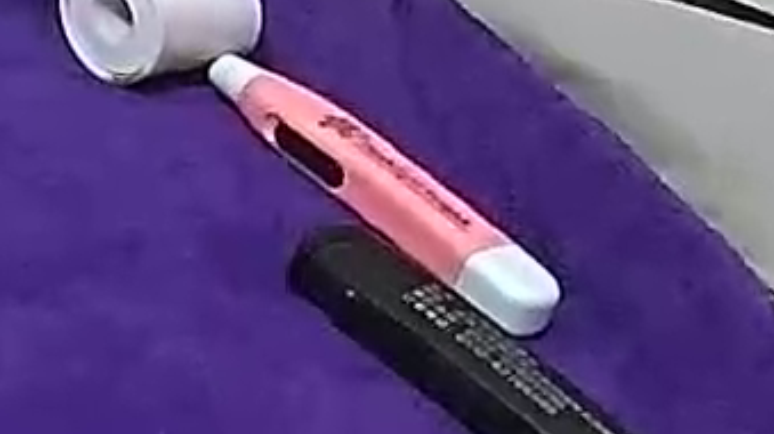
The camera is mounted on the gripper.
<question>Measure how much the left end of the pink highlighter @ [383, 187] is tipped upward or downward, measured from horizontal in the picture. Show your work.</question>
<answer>Ends: left [208, 63]; right [548, 324]
Result: 38° up</answer>
